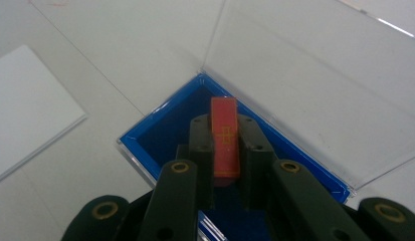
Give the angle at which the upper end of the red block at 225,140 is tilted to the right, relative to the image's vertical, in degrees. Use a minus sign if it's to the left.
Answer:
-4
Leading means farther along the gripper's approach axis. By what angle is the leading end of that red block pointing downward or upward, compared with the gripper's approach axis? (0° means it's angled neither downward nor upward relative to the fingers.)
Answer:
48° up.
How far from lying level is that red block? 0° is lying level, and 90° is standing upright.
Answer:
3°.
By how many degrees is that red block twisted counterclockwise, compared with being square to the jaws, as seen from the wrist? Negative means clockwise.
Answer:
2
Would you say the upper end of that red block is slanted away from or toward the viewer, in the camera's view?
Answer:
Away.
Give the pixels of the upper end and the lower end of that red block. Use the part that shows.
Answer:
222,97 and 228,186
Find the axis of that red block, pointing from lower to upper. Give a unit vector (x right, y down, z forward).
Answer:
(-0.03, -0.92, 0.40)
